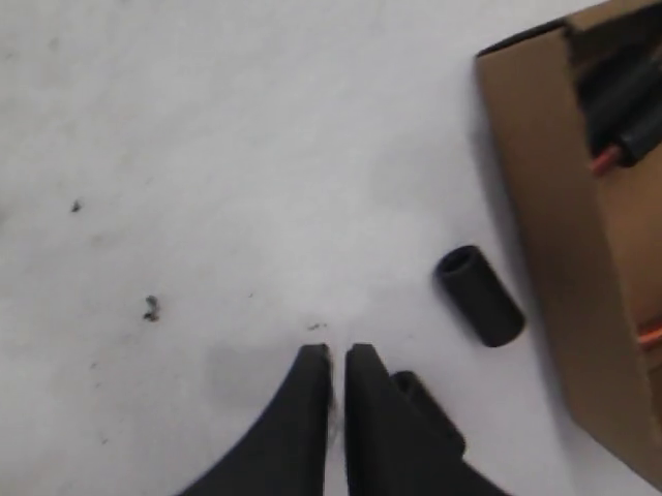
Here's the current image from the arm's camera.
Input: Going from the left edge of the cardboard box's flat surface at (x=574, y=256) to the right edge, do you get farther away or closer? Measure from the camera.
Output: closer
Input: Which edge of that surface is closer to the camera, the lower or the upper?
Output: upper
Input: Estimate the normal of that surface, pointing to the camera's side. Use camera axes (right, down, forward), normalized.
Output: [-0.92, 0.38, -0.12]
